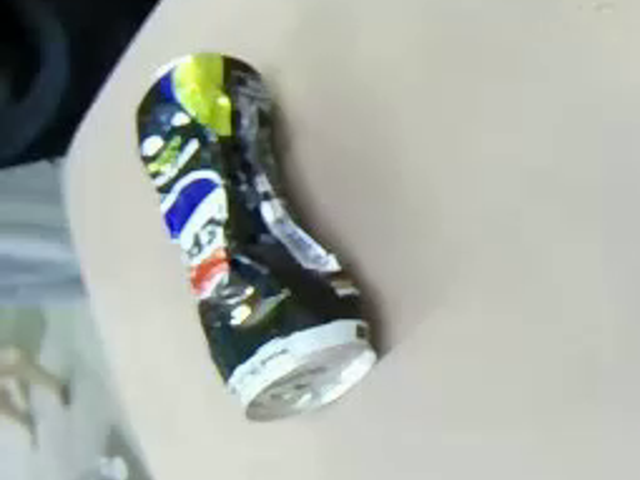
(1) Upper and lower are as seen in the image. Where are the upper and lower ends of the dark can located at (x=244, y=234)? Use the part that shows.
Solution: (x=183, y=57) and (x=319, y=407)
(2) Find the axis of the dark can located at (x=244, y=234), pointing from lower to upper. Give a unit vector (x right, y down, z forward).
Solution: x=-0.39, y=-0.84, z=0.37
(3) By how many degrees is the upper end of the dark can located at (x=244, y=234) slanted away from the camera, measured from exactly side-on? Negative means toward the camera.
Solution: 25
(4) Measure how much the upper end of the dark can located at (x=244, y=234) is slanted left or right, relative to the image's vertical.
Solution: 21° left
